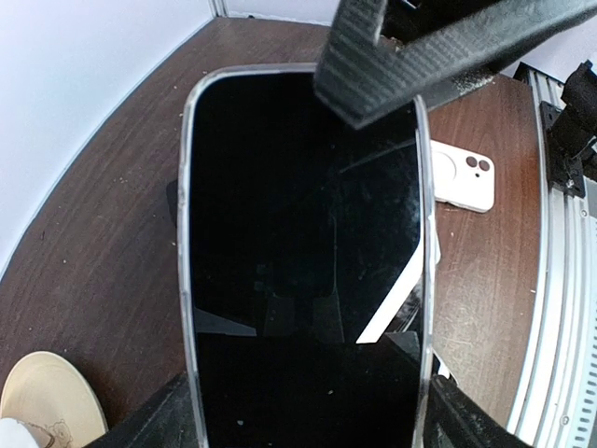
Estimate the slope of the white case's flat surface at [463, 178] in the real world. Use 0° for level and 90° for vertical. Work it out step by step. Normal (right, down, forward): x=-0.10, y=-0.30, z=-0.95
Up: x=-0.08, y=-0.47, z=-0.88
Result: 10 deg
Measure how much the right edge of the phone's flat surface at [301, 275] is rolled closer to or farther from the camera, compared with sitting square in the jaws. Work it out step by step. Normal (right, down, forward): x=-0.02, y=-0.06, z=-1.00
Line between the fingertips: x=1.00, y=0.00, z=-0.04
Result: 1 deg farther
